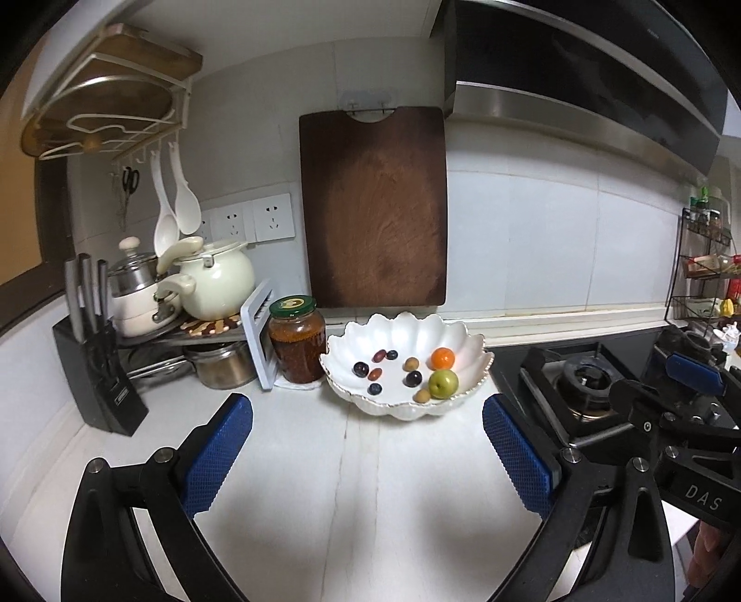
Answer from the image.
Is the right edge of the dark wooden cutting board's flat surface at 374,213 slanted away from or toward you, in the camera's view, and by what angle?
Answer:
Toward me by 2°.
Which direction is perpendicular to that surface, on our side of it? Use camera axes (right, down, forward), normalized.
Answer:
(-0.05, 0.35, -0.93)
